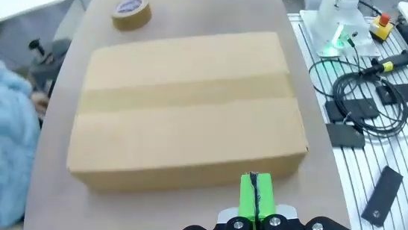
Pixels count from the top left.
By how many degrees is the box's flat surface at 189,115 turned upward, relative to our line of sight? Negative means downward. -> 32
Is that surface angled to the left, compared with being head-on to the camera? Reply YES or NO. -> YES
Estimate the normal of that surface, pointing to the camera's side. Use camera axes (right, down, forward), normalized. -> (-0.08, -0.53, -0.84)
